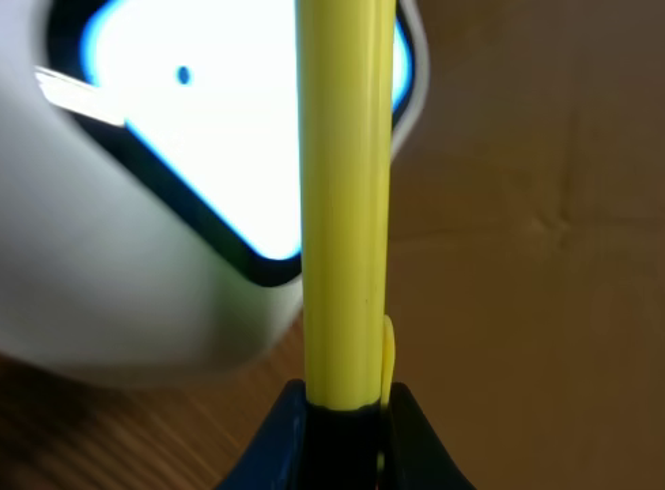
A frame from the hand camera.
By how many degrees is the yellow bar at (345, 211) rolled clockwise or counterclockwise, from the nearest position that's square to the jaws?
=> 0 deg
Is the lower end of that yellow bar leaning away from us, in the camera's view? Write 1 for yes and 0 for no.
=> 1
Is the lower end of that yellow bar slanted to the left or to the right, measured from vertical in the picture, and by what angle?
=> 0 deg
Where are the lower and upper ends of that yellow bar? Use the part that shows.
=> (345, 409) and (345, 0)
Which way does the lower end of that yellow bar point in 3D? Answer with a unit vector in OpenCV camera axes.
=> [0.01, 0.94, 0.34]
